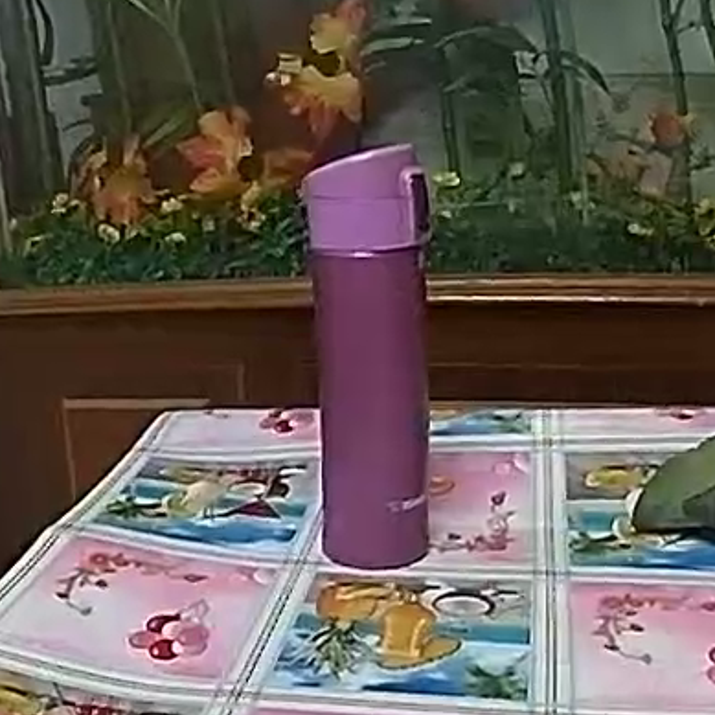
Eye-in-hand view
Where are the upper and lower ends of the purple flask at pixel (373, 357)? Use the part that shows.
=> (362, 147) and (371, 569)
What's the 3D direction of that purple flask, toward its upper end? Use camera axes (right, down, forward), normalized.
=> [-0.01, -0.97, -0.26]
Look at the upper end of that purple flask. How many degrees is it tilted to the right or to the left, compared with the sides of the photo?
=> 1° left
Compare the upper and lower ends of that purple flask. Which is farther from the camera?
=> Lower
